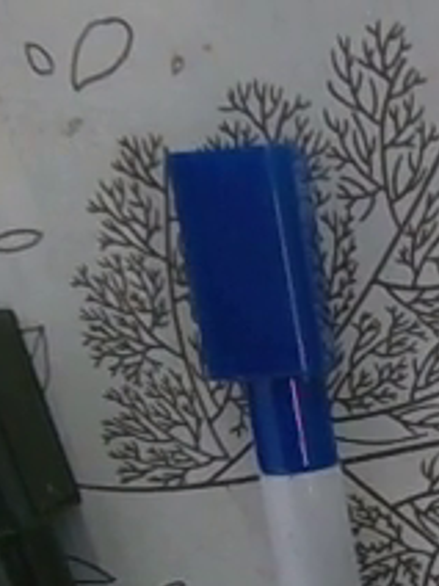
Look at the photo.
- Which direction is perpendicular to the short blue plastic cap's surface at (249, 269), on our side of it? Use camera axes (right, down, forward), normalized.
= [-0.17, 0.04, -0.98]
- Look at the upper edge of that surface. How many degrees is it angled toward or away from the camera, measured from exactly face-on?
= 1° toward.
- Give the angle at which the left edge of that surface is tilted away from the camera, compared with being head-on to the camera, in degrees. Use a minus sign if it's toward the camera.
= 9
